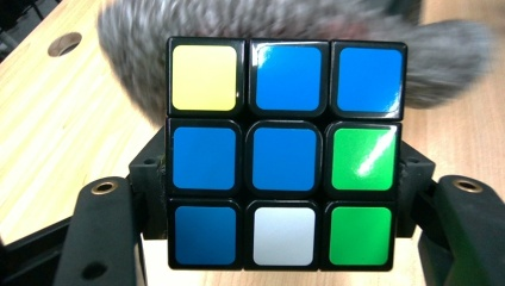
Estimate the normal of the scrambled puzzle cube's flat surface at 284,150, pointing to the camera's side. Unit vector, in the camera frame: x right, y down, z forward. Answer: x=0.00, y=0.11, z=-0.99
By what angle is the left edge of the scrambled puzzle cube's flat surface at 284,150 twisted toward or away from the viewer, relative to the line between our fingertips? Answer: 0 degrees.
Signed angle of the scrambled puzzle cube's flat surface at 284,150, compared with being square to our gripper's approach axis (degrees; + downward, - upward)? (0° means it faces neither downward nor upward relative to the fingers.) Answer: -11
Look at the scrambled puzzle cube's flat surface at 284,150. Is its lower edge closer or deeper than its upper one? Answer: Deeper.
